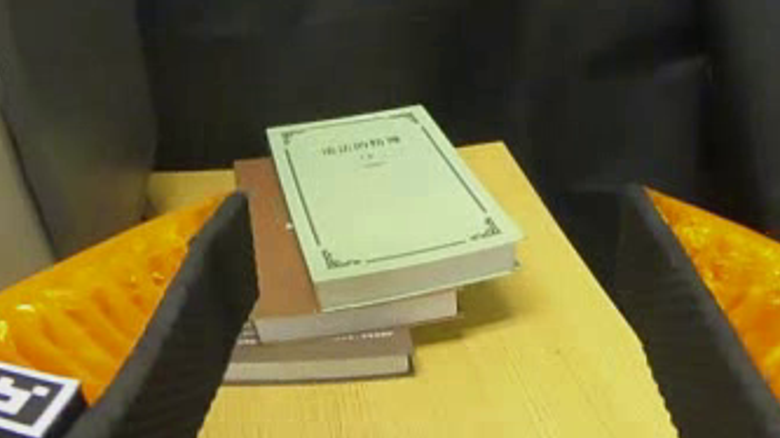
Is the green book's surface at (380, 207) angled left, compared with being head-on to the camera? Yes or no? Yes.
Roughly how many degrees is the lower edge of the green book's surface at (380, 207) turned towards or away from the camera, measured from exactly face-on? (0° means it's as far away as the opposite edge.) 54° towards the camera.
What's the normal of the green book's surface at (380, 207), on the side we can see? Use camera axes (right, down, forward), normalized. (-0.10, -0.80, -0.60)
